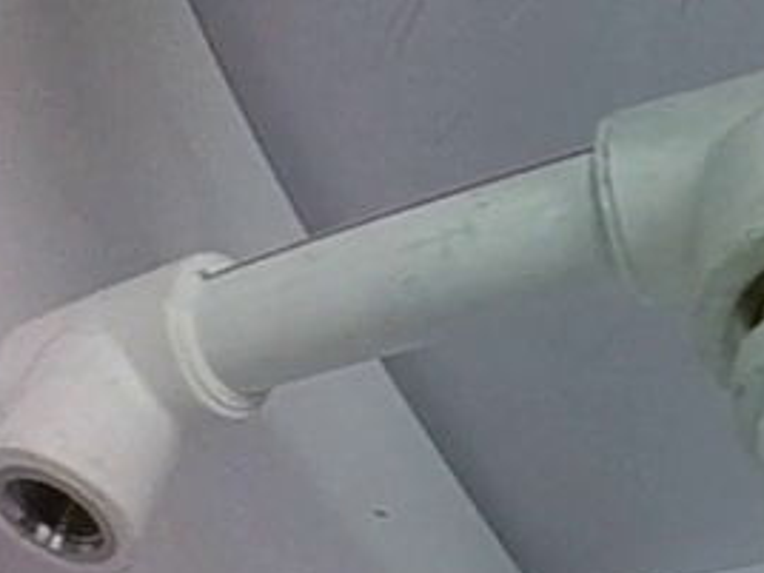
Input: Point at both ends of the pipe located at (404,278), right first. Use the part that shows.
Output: (606,205) and (204,357)
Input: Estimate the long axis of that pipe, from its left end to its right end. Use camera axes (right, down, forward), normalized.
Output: x=0.80, y=-0.30, z=-0.52
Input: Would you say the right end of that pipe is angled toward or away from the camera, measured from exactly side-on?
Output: toward the camera
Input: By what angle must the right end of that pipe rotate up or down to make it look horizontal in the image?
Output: turn it down by 21°
